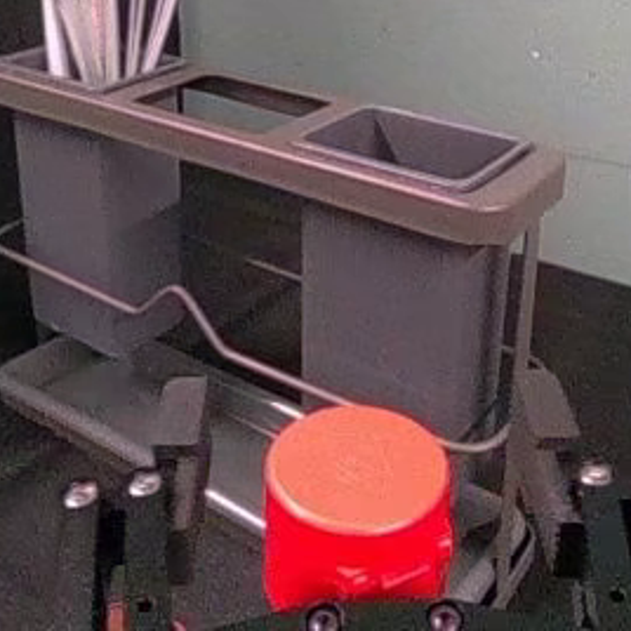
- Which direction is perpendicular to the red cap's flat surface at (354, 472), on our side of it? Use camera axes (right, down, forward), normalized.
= x=-0.07, y=-0.84, z=-0.53
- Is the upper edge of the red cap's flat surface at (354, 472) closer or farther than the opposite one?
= farther
